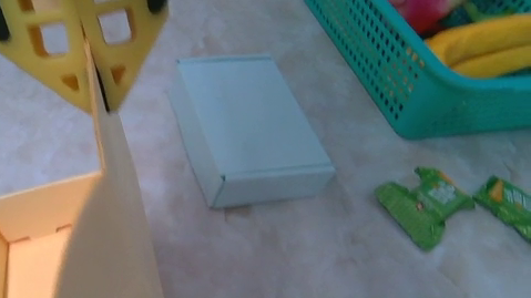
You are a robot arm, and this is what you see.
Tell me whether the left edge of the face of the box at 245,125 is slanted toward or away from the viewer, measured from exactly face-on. toward
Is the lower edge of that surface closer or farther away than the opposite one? closer
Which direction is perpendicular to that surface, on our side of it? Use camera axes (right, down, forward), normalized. x=0.28, y=-0.66, z=-0.70
